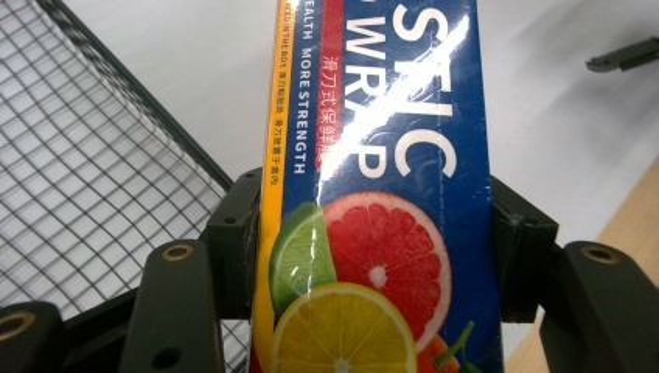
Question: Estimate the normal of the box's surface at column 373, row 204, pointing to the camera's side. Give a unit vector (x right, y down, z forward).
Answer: [0.02, -0.25, -0.97]

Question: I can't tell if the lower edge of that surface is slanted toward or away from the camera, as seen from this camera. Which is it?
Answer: toward

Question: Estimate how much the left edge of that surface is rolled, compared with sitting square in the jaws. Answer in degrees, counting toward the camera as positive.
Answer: 1

